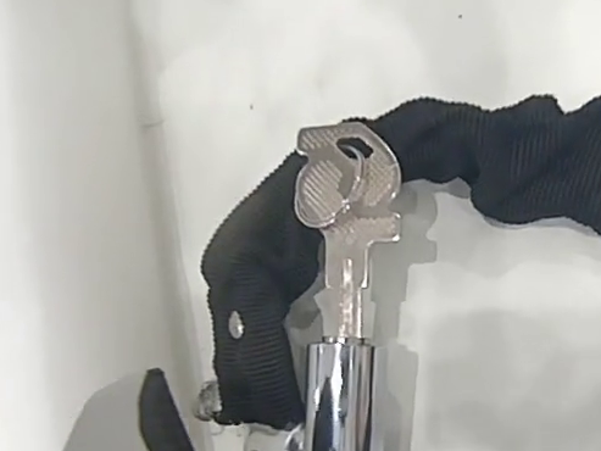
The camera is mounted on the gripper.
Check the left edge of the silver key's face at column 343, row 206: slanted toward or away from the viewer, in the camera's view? Away from the viewer.
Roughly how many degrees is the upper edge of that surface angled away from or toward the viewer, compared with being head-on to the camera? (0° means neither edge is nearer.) 22° away from the viewer.
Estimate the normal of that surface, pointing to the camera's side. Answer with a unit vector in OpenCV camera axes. [-0.20, -0.34, -0.92]
